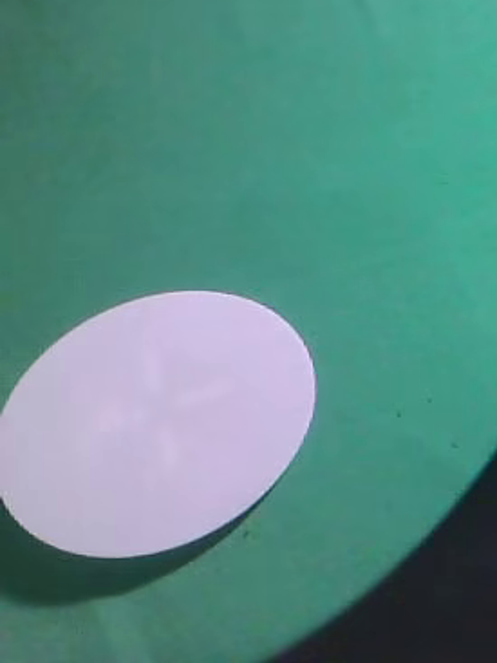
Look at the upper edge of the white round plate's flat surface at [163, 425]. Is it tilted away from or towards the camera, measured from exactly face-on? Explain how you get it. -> Normal (right, down, forward): [-0.22, -0.58, -0.78]
Result: away from the camera
